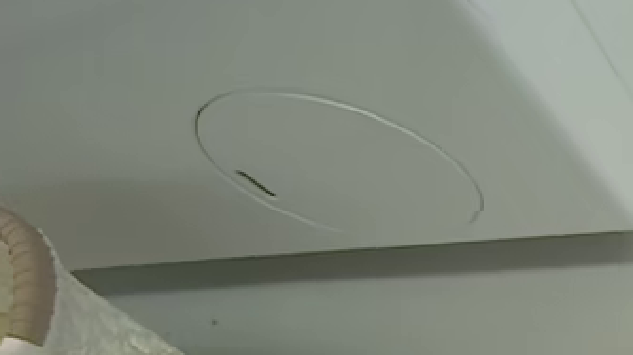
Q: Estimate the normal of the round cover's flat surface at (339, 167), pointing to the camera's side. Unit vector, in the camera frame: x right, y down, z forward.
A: x=-0.29, y=0.85, z=-0.44
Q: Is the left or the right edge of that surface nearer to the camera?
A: Right.
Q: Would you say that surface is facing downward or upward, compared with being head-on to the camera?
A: Down.
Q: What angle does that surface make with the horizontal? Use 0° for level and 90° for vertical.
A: 89 deg.
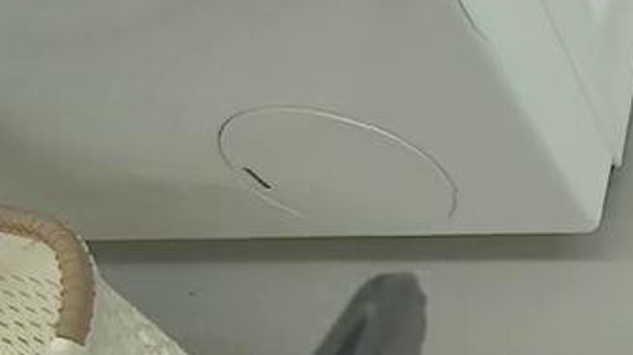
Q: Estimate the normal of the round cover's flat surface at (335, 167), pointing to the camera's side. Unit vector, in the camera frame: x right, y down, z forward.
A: x=-0.30, y=0.84, z=-0.45
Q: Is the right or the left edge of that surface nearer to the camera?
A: Right.
